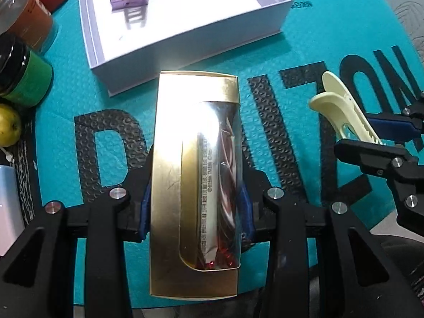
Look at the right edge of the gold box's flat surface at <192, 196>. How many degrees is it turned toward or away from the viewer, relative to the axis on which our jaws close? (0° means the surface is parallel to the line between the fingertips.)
6 deg away

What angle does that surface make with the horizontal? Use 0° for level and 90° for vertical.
7 deg

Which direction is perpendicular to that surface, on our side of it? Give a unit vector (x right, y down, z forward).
(0.19, -0.09, -0.98)

